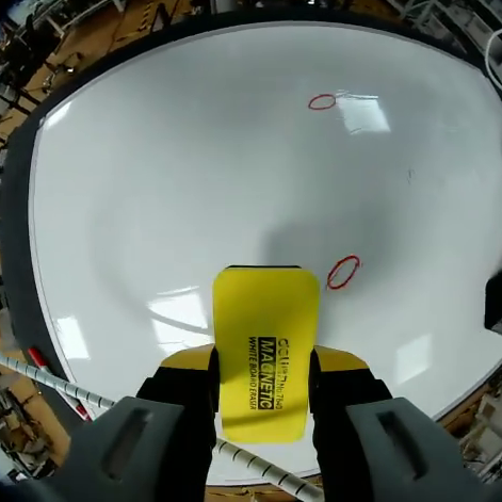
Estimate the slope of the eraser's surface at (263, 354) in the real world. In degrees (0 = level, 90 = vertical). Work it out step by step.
Normal (right, down, forward): (-0.07, -0.06, -1.00)
Up: (-0.04, 0.01, -1.00)
Result: 4°
